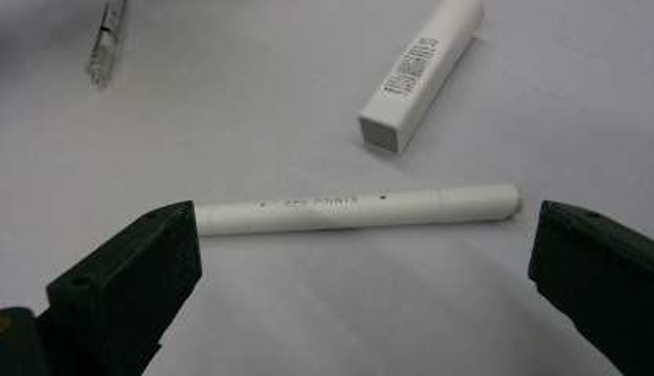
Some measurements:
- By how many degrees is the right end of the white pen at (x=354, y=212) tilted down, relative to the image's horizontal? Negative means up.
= -4
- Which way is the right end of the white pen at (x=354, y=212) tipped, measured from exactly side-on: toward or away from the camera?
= Toward
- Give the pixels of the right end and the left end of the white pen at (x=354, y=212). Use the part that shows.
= (x=523, y=201) and (x=195, y=222)
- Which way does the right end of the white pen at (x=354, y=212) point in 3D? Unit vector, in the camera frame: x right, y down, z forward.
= (0.98, -0.08, -0.20)
